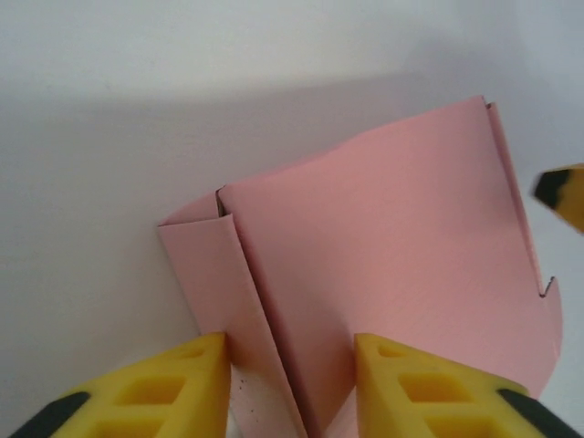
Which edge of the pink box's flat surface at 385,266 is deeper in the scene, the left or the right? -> right
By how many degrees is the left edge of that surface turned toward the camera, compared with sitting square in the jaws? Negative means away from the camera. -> 38
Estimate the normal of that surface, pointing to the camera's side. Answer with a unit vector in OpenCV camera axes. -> x=0.61, y=-0.09, z=-0.79
